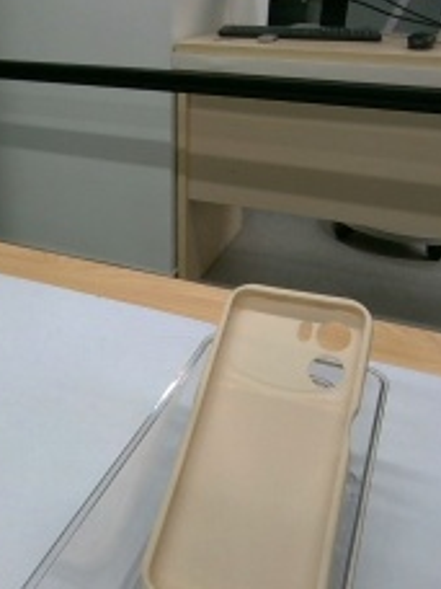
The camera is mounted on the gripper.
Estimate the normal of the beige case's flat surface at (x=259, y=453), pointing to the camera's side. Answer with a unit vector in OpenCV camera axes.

(-0.09, -0.54, -0.84)

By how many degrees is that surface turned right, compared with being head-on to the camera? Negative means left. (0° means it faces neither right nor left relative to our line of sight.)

-1

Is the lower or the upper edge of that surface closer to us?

Lower

